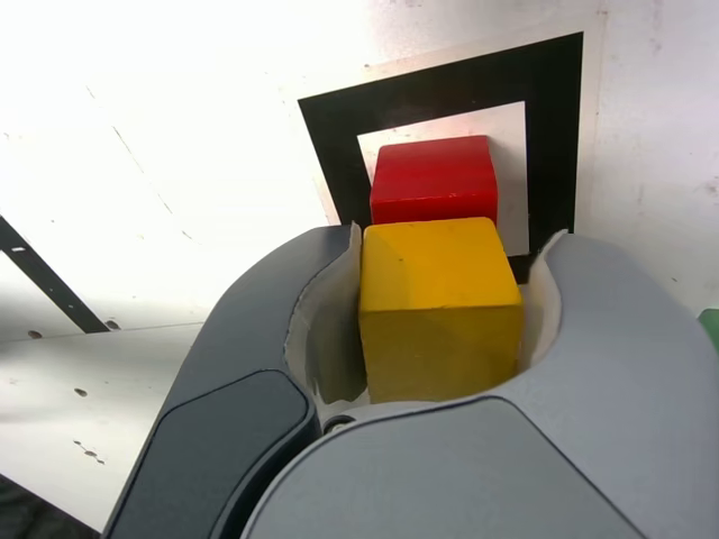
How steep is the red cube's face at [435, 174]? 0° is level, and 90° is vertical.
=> 89°.
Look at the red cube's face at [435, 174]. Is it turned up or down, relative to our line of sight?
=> Up.
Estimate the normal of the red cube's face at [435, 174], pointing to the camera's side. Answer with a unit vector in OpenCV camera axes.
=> [-0.19, -0.74, -0.65]
